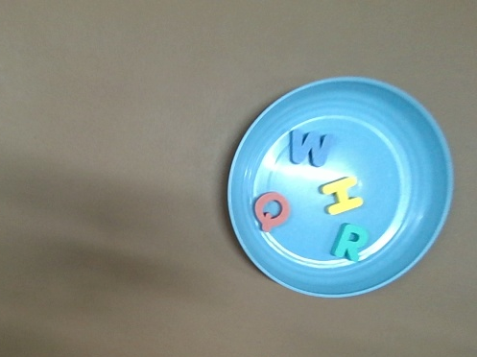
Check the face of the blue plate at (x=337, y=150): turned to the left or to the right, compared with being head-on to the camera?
Right
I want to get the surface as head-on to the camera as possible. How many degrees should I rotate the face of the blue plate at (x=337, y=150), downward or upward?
Turn it 4° down
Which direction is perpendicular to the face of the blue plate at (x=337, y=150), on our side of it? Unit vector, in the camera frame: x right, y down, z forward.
(0.12, 0.00, -0.99)
